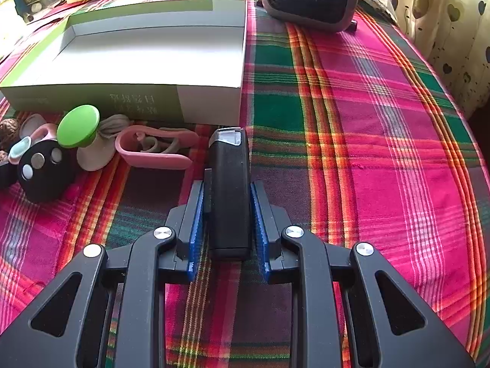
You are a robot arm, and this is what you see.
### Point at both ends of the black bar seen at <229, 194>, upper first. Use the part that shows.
<227, 127> and <232, 260>

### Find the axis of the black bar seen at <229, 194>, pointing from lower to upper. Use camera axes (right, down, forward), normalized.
x=-0.06, y=-0.94, z=0.33

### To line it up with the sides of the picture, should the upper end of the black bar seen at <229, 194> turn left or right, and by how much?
Turn it 2 deg right.

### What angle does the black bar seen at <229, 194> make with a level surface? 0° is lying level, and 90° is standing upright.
6 deg.

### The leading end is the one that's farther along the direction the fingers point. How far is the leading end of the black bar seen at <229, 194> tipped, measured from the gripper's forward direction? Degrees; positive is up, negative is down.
42

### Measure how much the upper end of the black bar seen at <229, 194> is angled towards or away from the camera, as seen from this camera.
18 deg away from the camera.

